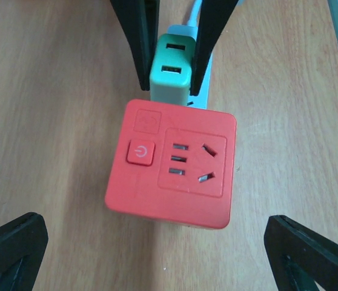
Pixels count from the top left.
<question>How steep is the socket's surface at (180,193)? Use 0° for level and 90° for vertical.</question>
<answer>0 degrees</answer>
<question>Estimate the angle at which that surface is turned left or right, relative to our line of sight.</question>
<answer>Right by 6 degrees</answer>
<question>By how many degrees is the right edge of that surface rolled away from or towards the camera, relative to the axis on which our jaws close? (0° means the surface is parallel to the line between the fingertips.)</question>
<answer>Away from the camera by 1 degree</answer>
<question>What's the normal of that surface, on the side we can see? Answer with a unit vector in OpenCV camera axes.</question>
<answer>(0.06, -0.31, -0.95)</answer>
